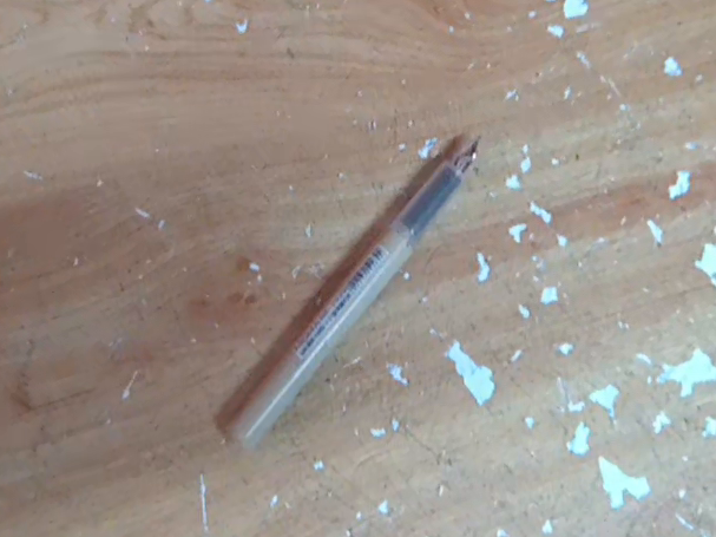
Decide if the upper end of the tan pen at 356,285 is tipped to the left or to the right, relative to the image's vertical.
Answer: Right.
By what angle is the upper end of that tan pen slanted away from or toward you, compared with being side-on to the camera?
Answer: 7 degrees away.
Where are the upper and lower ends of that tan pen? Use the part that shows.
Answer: 475,138 and 232,438
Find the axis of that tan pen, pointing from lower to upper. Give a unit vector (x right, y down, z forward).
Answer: x=0.66, y=-0.74, z=0.14
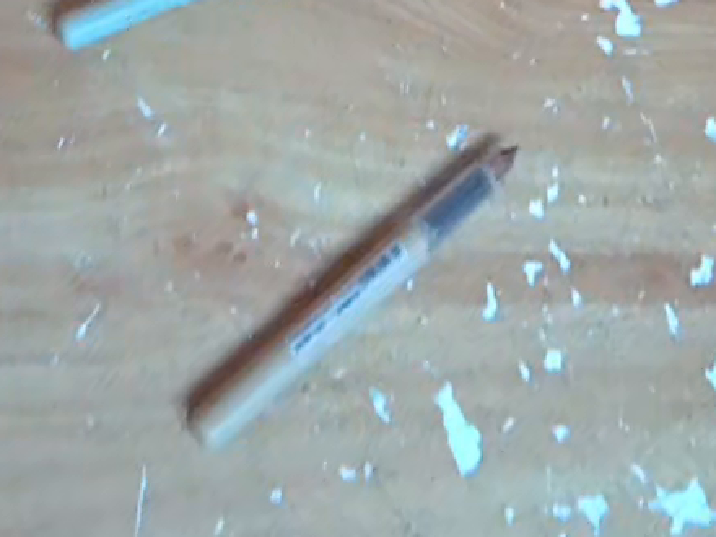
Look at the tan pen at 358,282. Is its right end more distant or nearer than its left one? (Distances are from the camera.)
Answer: More distant.
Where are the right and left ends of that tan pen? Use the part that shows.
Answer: 511,143 and 194,432
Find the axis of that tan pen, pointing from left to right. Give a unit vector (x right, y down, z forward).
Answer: x=0.74, y=-0.57, z=0.37
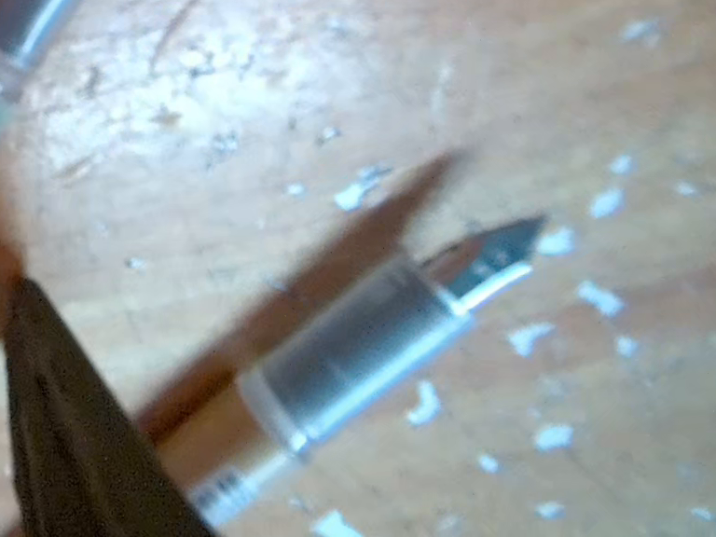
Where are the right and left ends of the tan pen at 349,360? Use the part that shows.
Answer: 537,215 and 178,490
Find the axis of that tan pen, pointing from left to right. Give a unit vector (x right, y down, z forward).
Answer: x=0.74, y=-0.67, z=-0.06
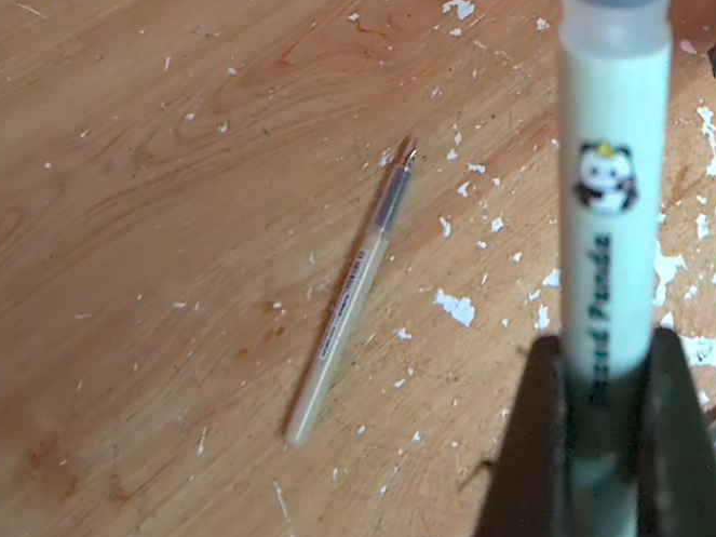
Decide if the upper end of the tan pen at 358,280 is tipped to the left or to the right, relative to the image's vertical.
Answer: Right.
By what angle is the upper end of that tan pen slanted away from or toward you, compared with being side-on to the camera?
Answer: 3 degrees away.
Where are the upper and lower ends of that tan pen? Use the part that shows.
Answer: 413,140 and 293,445
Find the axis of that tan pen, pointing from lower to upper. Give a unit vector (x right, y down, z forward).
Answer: x=0.36, y=-0.93, z=0.07
